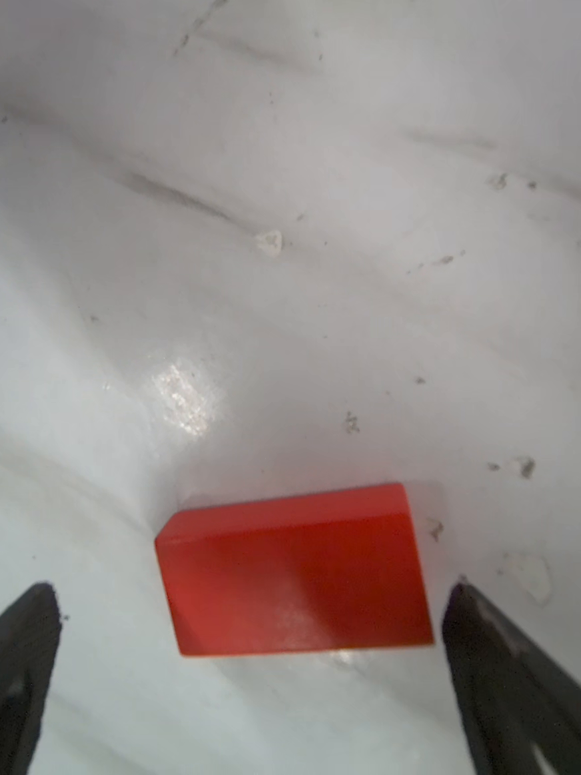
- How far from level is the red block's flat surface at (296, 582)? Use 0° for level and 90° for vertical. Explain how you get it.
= Normal (right, down, forward): x=-0.13, y=0.19, z=-0.97
Up: x=-0.13, y=0.18, z=-0.97
Result: 1 degree
